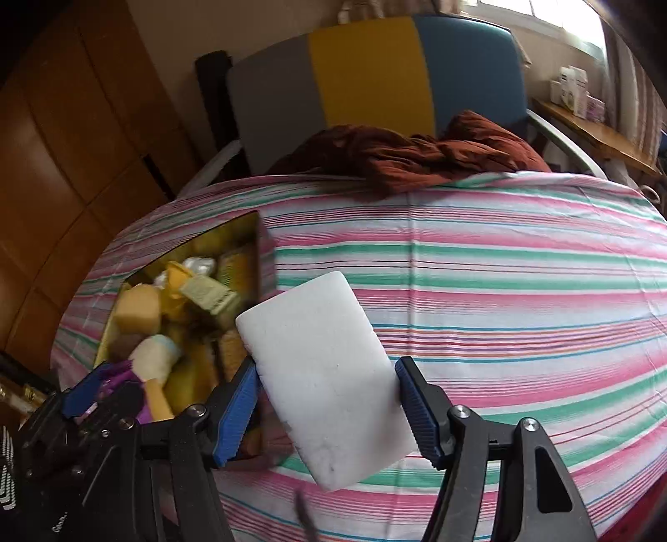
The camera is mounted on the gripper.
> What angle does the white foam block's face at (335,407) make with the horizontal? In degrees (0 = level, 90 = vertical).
26°
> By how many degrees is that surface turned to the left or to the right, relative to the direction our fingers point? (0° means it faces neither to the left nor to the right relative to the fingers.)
right by 2°
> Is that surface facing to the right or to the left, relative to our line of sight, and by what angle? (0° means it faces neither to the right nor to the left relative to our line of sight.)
right by 4°
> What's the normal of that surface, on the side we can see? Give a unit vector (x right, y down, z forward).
[0.06, -0.38, -0.92]
